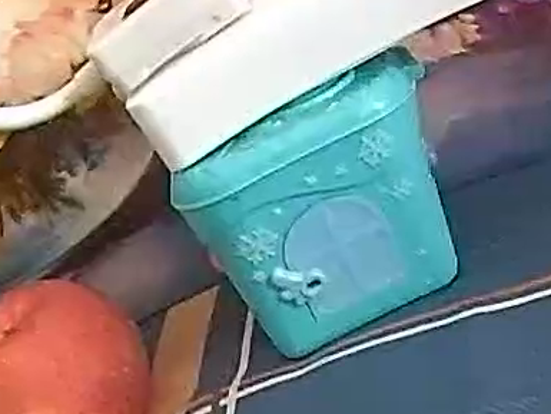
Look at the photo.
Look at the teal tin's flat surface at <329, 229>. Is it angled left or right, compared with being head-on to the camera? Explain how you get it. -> Normal (right, down, forward): x=0.12, y=0.43, z=-0.90
Result: Right.
